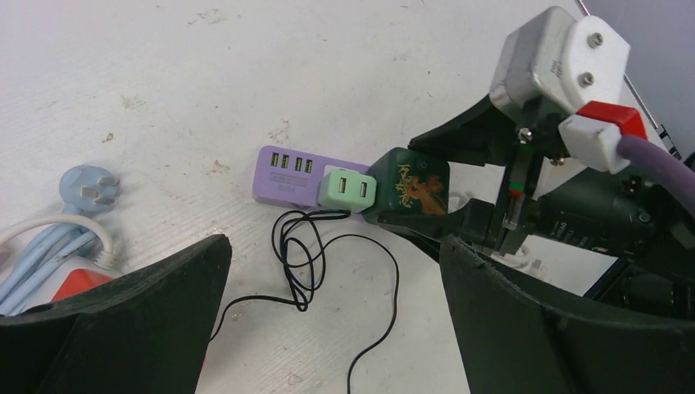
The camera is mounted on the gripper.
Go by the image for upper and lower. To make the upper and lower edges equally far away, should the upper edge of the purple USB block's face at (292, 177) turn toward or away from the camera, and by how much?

turn it 12° toward the camera

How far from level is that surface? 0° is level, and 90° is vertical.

6°

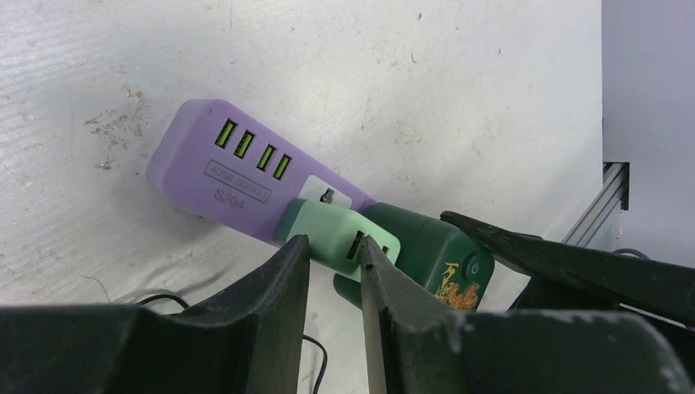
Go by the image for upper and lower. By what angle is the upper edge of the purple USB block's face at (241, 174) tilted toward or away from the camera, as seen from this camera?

7° toward

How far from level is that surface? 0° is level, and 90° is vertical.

1°

